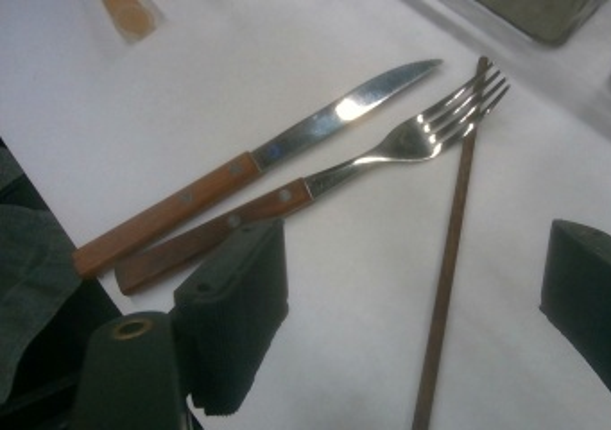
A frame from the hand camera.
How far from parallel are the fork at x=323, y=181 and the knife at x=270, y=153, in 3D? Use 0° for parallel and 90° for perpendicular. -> 7 degrees
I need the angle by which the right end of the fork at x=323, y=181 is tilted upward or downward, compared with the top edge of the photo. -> 25 degrees up
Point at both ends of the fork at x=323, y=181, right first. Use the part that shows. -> x=512, y=93 and x=114, y=279
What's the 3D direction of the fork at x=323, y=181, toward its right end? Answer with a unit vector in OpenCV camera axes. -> (0.90, -0.43, -0.07)
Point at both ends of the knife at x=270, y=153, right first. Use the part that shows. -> x=438, y=55 and x=75, y=268
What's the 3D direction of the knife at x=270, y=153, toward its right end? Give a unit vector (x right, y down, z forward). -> (0.85, -0.53, -0.03)
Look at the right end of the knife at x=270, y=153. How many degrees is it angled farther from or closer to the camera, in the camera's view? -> 2 degrees closer
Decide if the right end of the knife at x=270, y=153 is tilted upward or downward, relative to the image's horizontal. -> up
